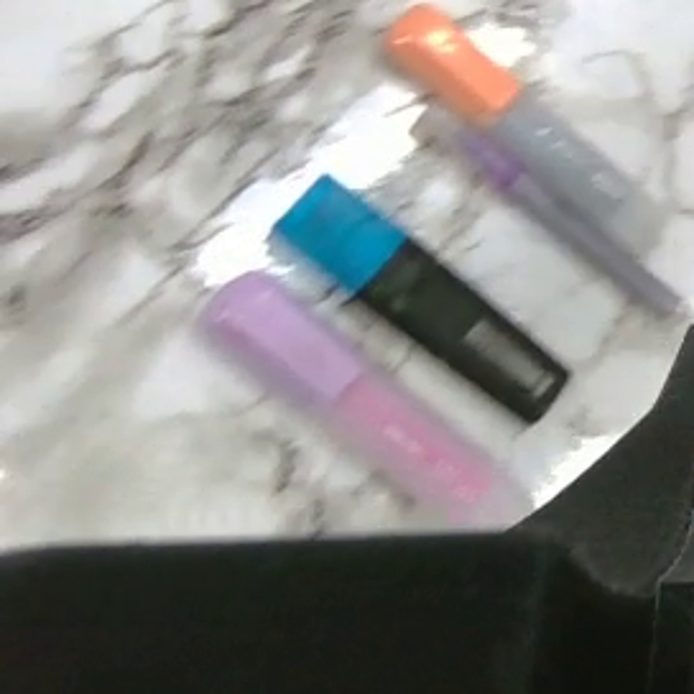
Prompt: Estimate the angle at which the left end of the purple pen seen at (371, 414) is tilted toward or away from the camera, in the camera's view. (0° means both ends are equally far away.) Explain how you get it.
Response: Ends: left (216, 293); right (517, 526)
Axis, right to left (right, down, forward): [-0.74, -0.65, -0.15]
Result: Toward the camera by 12 degrees

